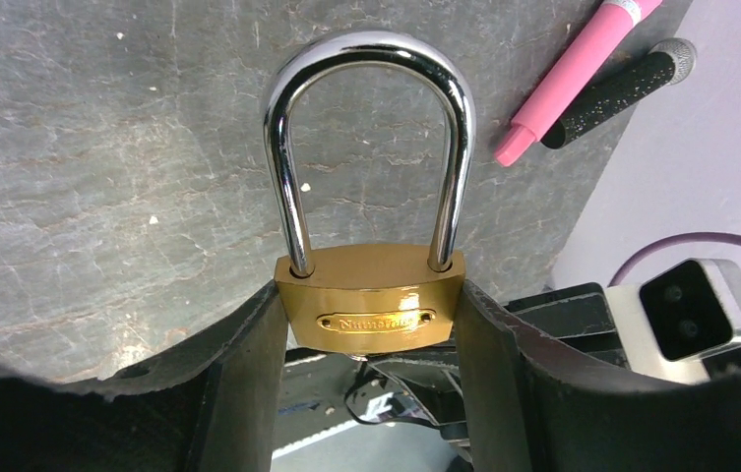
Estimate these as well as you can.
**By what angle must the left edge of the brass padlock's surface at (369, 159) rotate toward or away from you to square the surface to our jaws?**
turn it away from me by 36 deg

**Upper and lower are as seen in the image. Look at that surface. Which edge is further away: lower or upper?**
the lower edge

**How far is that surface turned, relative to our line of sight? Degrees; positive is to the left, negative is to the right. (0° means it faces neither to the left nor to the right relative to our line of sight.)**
-38

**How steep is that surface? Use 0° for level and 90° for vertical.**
0 deg

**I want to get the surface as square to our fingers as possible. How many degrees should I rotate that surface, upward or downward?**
turn it downward by 14 deg

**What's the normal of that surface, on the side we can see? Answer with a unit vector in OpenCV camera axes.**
(0.58, 0.47, -0.66)

